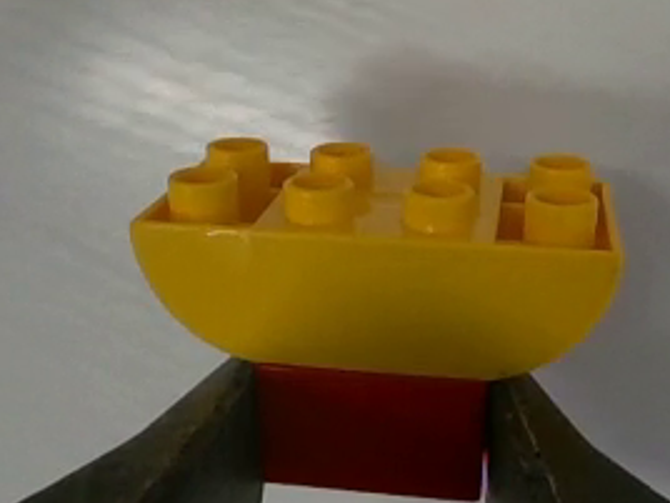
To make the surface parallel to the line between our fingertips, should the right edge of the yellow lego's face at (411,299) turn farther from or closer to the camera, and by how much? Turn it farther from the camera by 6 deg.
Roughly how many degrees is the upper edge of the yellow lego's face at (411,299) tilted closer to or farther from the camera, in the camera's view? Closer by 32 deg.
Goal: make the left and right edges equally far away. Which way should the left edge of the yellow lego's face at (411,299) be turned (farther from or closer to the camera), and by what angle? Turn it closer to the camera by 7 deg.
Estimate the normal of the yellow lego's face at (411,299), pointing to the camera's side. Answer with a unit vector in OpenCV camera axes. (-0.18, 0.48, -0.86)
